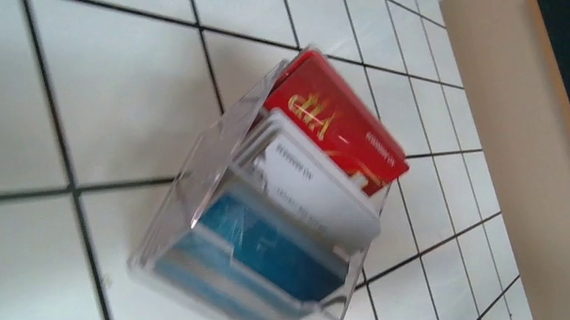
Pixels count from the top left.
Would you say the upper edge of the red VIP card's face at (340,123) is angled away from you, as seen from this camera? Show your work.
Normal (right, down, forward): (0.19, 0.33, -0.92)
Result: no
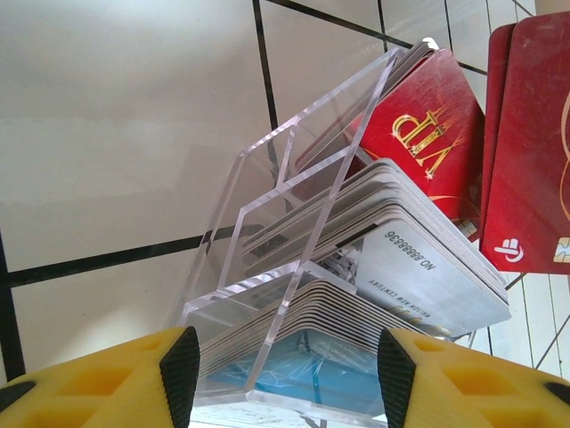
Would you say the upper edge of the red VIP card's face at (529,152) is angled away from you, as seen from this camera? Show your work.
Normal (right, down, forward): (-0.08, 0.49, -0.87)
Result: no
